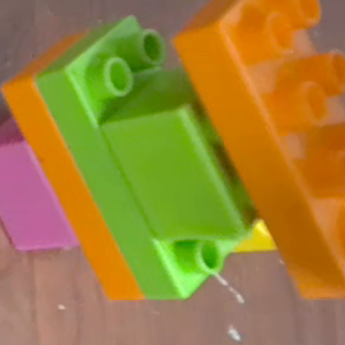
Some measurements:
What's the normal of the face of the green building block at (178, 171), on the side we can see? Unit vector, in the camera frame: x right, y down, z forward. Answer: [-0.37, 0.52, -0.77]
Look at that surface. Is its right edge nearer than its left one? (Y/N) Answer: Y
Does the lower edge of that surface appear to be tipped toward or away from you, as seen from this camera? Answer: Away from me.
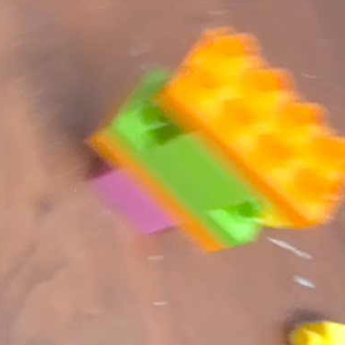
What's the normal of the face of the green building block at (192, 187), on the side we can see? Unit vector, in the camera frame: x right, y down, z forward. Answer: [-0.37, 0.68, -0.63]
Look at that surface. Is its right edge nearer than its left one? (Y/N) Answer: Y
